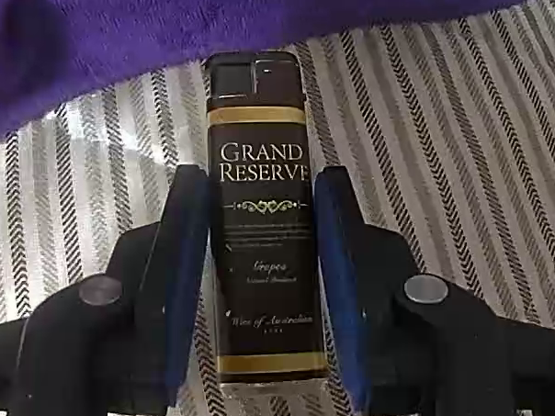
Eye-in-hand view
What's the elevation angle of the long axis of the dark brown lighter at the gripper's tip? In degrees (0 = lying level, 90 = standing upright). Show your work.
Ends: upper x=252, y=51; lower x=275, y=384
Axis, lower to upper (right, down, forward): x=-0.07, y=-0.98, z=0.21
Up: x=0.13, y=-0.27, z=-0.95
Result: 3 deg
